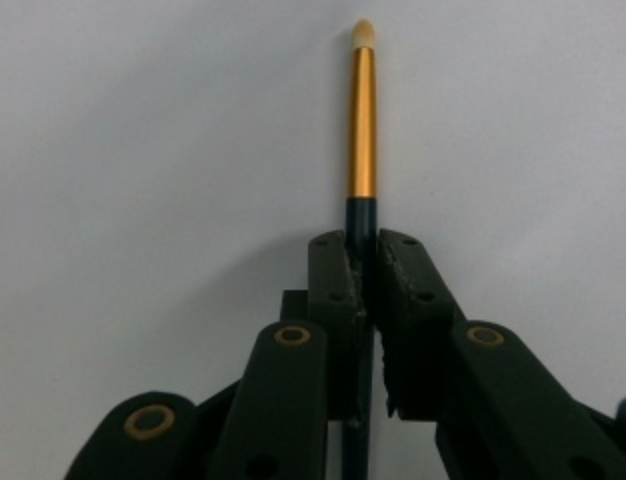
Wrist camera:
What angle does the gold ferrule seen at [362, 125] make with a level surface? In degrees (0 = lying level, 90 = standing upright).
0 deg
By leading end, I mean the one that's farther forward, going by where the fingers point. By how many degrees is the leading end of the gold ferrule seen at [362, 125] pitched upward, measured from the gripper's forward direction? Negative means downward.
72
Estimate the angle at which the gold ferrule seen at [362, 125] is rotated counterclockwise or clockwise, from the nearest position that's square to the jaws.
1 deg CW
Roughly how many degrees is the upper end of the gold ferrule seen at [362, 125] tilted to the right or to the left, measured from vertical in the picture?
1 deg right
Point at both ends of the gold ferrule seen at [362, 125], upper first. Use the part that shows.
[363, 48] and [361, 197]
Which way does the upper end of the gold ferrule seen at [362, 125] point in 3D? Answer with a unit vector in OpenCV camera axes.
(0.02, -1.00, 0.01)
